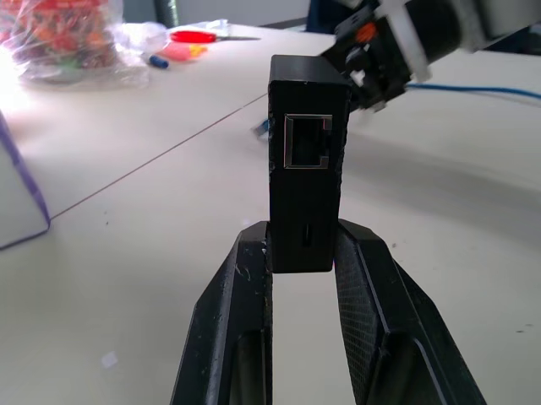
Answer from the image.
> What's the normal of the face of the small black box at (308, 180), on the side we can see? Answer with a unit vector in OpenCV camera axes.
[0.02, 0.31, -0.95]
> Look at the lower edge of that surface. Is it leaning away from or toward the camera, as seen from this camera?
Away from the camera.
